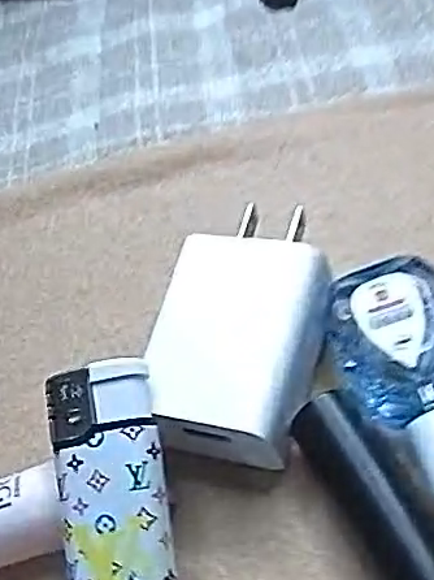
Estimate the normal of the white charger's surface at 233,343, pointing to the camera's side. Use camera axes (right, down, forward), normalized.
(-0.30, -0.52, -0.80)

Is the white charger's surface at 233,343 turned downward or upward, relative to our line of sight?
Up.

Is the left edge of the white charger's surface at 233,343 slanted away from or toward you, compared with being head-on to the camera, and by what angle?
Away by 19 deg.

